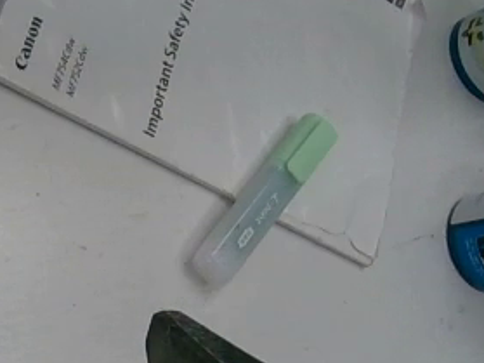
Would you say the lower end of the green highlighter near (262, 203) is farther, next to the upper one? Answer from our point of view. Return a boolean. false
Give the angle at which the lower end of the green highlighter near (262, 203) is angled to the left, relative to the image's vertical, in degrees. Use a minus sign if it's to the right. 37
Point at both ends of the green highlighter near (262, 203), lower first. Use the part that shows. (202, 280) and (325, 119)
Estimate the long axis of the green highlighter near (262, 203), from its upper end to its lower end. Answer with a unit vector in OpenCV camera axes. [-0.50, 0.68, -0.54]
